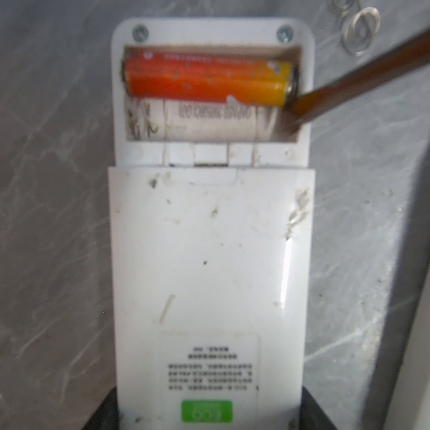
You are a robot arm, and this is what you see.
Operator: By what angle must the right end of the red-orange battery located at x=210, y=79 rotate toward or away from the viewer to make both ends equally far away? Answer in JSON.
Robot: {"turn": "away", "degrees": 4}
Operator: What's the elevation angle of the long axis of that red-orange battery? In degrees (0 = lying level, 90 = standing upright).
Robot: 6 deg
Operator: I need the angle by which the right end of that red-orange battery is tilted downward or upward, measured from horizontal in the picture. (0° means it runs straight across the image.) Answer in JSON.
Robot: {"direction": "down", "degrees": 5}
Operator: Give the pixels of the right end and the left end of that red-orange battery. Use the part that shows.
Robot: x=296, y=87 and x=122, y=71
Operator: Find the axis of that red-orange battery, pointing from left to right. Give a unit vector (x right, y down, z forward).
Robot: [1.00, 0.09, -0.01]
